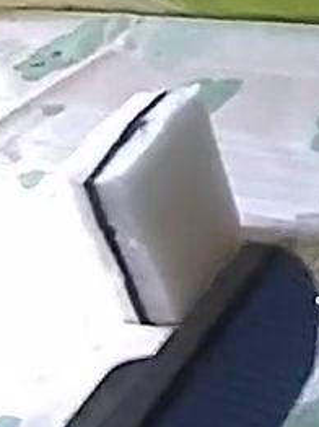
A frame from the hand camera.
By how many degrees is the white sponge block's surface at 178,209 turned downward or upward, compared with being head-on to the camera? 0°
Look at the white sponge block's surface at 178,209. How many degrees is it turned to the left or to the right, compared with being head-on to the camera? Right by 56°
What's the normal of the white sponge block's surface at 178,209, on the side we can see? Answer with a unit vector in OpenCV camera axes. (0.82, 0.01, -0.58)
